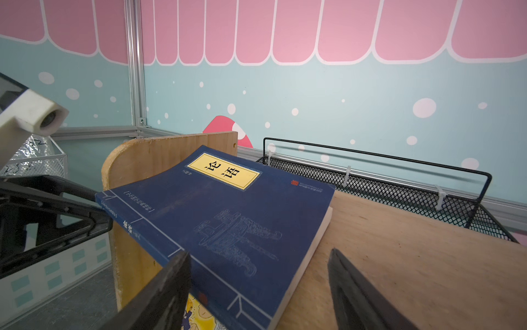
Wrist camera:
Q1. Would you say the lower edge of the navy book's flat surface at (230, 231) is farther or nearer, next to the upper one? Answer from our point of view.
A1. Nearer

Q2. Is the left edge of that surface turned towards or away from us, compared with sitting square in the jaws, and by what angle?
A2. 2° towards

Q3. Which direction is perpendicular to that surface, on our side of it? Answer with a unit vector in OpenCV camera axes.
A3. x=0.04, y=-0.90, z=-0.43

